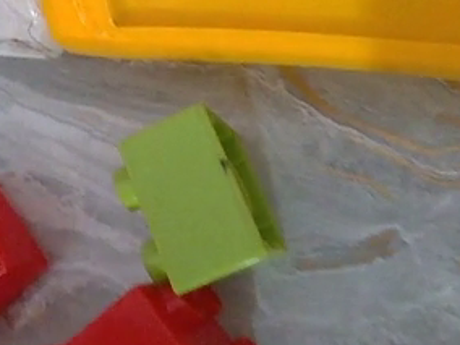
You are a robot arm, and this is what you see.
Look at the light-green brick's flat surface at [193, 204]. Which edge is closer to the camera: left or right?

right

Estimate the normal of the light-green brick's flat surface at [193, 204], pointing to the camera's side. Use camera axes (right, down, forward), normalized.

x=-0.22, y=-0.11, z=-0.97

